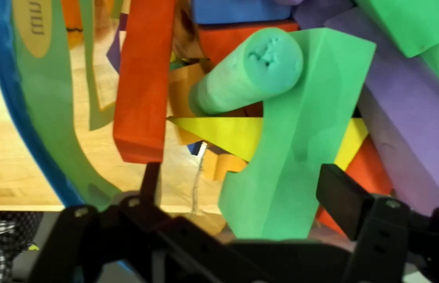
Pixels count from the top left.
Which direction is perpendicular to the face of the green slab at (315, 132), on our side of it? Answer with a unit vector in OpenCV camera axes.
[0.27, 0.26, -0.93]
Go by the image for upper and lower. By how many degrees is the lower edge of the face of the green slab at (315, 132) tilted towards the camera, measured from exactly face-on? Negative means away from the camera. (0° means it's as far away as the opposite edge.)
-17
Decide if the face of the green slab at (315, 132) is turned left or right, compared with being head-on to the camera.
right
